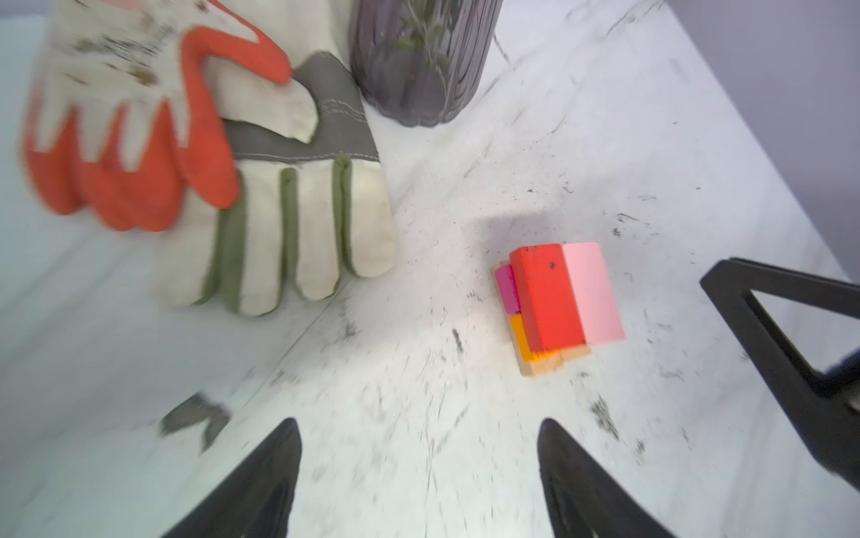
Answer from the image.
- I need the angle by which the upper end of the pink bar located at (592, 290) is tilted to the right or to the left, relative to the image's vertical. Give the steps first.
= Ends: upper (579, 239); lower (606, 343)
Result: To the left by 14 degrees
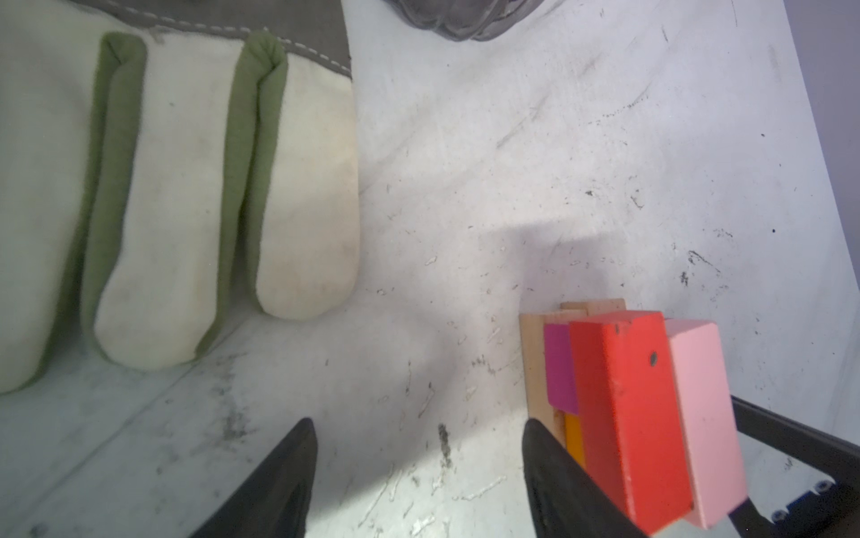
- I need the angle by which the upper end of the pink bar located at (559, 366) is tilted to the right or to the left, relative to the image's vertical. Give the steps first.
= Ends: upper (554, 323); lower (564, 413)
Result: To the left by 6 degrees
